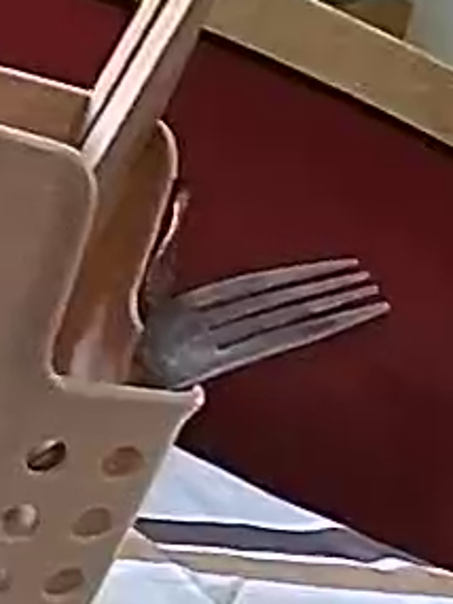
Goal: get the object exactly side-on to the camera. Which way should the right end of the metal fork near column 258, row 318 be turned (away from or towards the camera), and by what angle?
Turn it away from the camera by 1°.
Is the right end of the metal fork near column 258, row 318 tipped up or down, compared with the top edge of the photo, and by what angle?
Up by 18°.
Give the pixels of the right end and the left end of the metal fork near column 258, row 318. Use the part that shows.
column 380, row 279 and column 134, row 358
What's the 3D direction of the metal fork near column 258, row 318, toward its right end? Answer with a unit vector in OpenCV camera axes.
(0.95, -0.32, -0.03)
